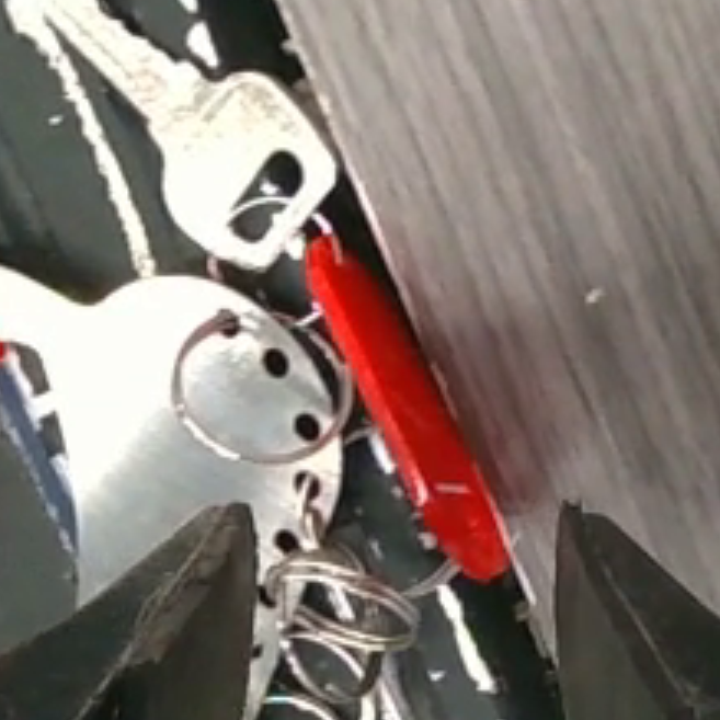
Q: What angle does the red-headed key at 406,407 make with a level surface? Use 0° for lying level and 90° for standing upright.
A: 4°
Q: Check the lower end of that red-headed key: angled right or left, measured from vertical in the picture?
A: right
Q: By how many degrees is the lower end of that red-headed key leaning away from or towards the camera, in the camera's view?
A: away from the camera by 4°
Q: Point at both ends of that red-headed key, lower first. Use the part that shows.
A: 492,579 and 320,235
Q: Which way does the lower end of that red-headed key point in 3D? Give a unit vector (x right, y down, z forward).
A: [0.45, 0.89, 0.03]
